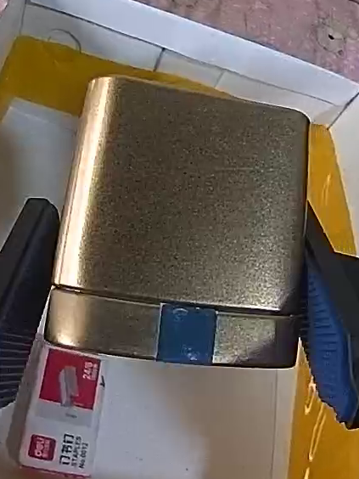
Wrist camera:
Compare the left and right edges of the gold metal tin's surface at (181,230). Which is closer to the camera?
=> Left.
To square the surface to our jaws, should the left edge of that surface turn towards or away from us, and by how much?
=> Turn it away from us by 10 degrees.
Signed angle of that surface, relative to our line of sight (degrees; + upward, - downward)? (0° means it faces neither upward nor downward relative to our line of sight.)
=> 5
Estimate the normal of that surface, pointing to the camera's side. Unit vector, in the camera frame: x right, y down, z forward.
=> (0.21, -0.07, -0.98)
